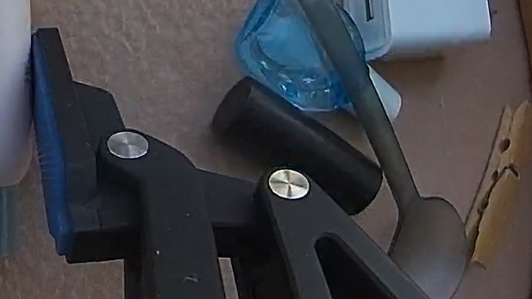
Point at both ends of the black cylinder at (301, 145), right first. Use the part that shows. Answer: (378, 192) and (223, 97)
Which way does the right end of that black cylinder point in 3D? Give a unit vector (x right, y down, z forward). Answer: [0.79, 0.51, 0.34]
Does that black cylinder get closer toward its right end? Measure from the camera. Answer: No
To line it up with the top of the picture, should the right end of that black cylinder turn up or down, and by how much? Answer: Turn it up by 32 degrees
